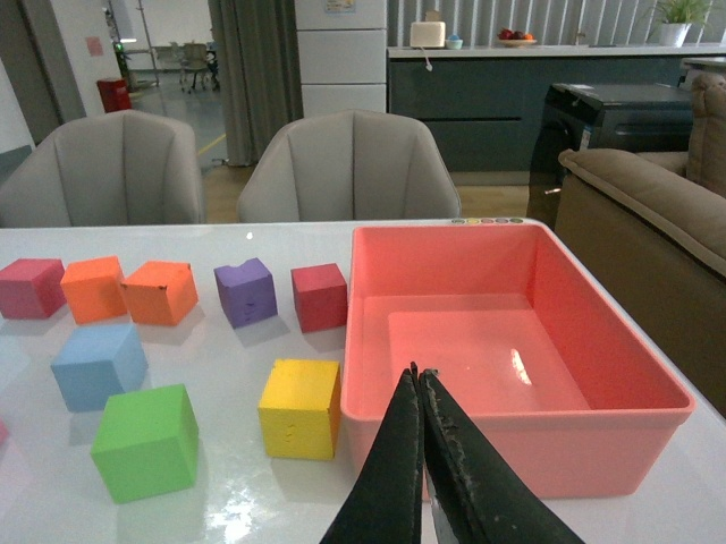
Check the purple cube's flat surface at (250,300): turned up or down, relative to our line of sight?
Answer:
down
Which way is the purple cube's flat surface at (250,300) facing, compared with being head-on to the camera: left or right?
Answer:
right
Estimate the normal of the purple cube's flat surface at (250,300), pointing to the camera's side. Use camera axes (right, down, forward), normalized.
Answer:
x=0.49, y=0.44, z=-0.75
